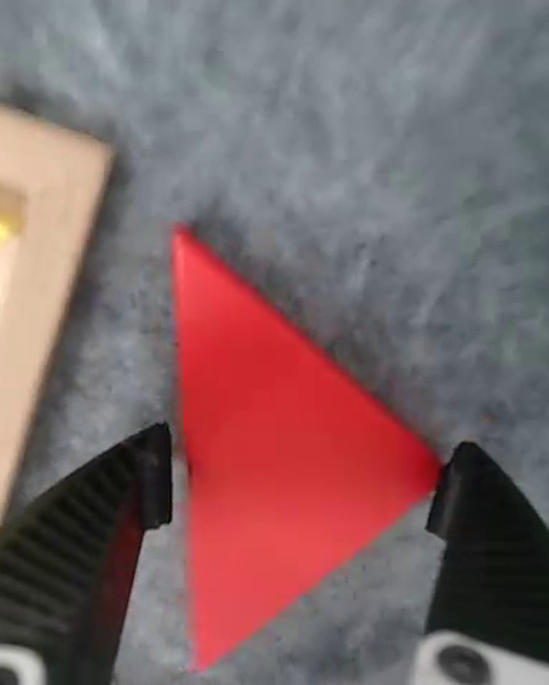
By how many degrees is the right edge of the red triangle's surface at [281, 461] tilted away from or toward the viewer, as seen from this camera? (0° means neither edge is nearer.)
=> 3° away
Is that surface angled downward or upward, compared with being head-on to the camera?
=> down
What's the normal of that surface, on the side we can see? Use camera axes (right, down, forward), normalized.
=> x=0.04, y=0.39, z=-0.92
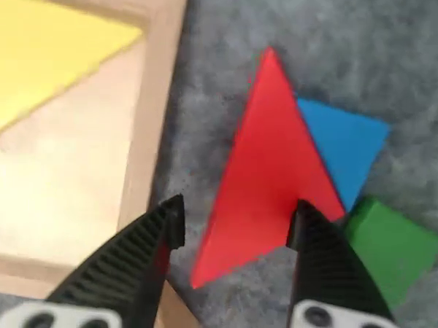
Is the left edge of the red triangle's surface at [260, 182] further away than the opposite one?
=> nope
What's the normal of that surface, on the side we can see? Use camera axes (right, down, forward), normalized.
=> x=0.08, y=0.36, z=-0.93
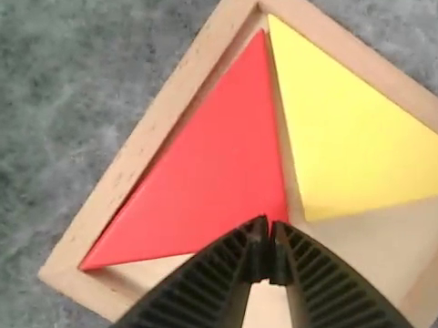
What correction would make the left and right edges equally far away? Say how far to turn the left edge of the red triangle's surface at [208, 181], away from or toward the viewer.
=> turn it 7° toward the viewer
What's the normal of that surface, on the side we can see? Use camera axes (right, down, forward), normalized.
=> x=-0.10, y=0.05, z=-0.99
